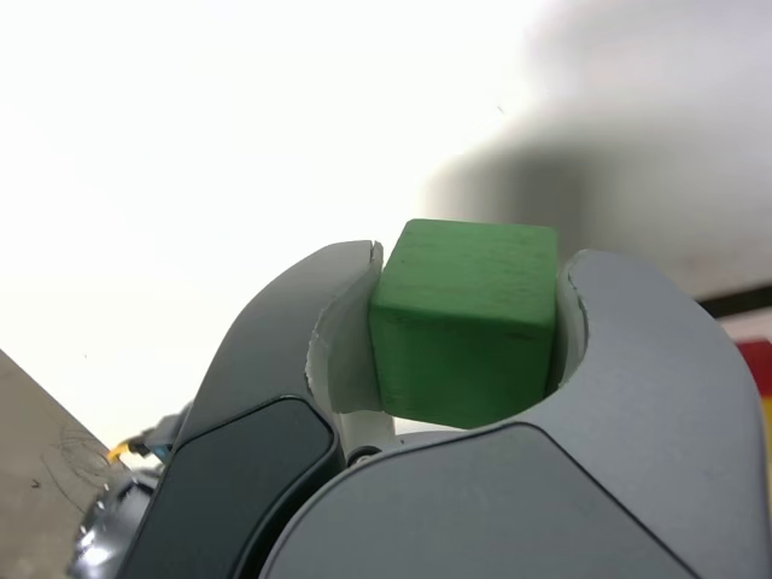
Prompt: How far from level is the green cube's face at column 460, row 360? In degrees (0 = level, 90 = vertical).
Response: 4°

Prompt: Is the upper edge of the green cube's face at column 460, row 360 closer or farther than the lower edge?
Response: closer

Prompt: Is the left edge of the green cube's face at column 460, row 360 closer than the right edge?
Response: no

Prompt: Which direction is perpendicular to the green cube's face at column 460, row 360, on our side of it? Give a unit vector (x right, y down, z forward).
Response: x=-0.27, y=0.58, z=-0.77

